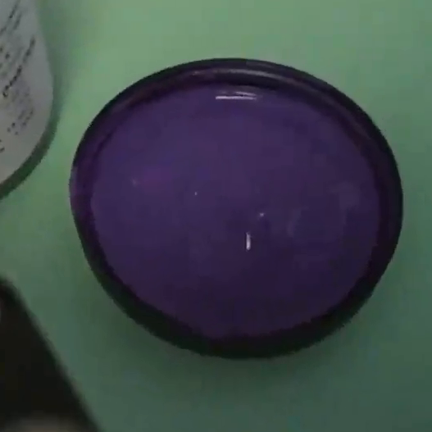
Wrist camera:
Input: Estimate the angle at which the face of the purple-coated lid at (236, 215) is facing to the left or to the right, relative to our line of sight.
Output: 2° right
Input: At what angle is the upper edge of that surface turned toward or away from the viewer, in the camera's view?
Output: 28° away
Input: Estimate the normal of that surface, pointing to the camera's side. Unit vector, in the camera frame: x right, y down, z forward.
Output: [0.02, -0.46, -0.89]
